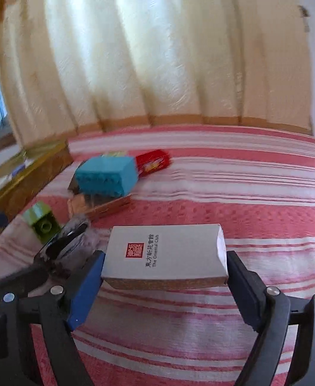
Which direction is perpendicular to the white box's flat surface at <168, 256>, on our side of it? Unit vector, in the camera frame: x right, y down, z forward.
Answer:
(-0.16, -0.73, -0.67)
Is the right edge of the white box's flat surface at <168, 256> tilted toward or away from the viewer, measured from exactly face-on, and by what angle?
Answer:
7 degrees toward the viewer
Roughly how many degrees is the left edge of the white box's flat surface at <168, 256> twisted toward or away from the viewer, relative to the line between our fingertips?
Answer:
8 degrees away from the viewer
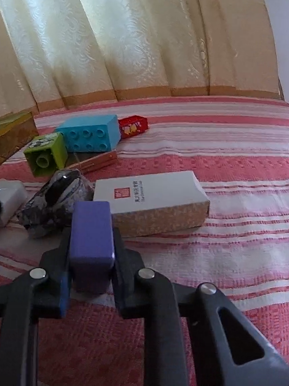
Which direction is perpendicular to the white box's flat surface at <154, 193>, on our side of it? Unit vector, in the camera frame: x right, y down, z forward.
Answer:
(-0.06, -0.80, -0.60)
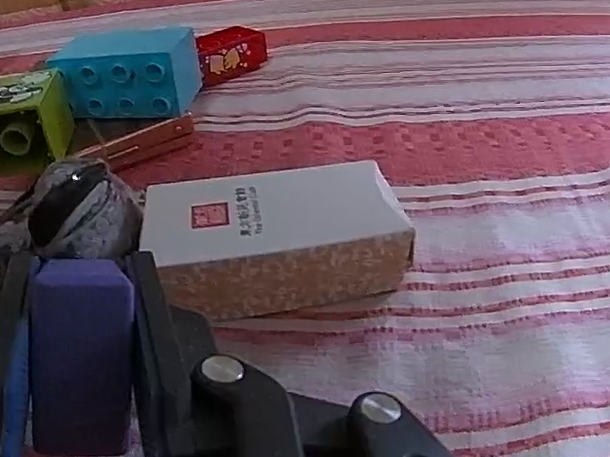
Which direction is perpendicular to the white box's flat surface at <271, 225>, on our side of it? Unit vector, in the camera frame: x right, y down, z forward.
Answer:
(-0.01, -0.79, -0.62)
